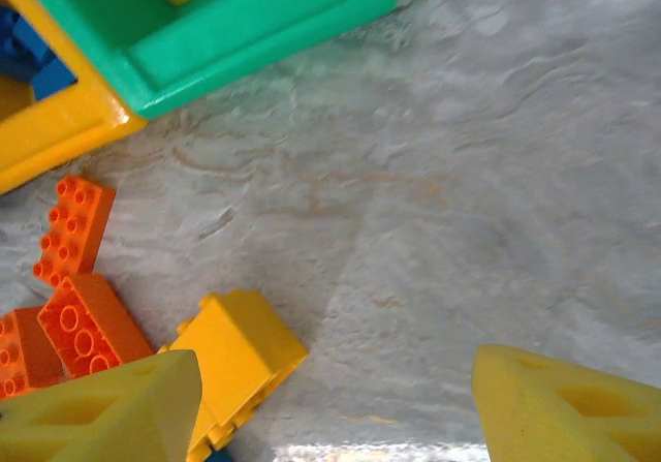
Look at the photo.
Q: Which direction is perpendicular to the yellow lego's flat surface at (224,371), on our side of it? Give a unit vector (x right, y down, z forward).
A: x=-0.38, y=-0.04, z=-0.92
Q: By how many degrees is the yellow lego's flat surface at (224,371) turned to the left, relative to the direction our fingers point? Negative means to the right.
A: 25
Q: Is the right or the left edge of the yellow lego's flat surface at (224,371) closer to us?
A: the right edge
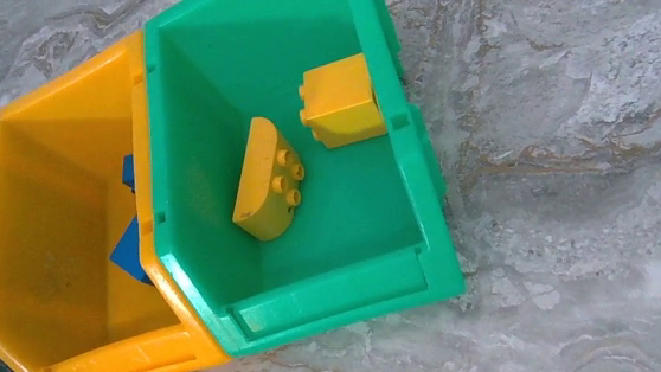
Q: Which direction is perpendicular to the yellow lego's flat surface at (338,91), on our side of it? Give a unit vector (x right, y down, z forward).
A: x=-0.41, y=-0.40, z=-0.82
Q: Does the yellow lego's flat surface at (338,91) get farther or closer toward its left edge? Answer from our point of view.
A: farther
